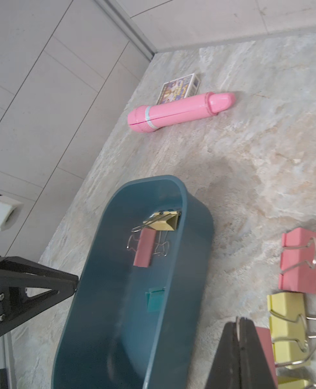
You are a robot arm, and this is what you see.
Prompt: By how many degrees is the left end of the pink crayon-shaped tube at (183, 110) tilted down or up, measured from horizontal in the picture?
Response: down by 14°

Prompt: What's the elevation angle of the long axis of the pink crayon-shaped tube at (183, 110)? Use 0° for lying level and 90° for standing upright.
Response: 3°

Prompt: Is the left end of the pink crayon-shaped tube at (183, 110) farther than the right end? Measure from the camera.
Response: yes

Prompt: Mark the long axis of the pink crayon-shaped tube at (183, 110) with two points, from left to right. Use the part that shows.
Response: (128, 124) and (235, 98)

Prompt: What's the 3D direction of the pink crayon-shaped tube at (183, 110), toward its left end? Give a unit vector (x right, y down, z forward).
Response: x=-0.63, y=-0.01, z=0.77

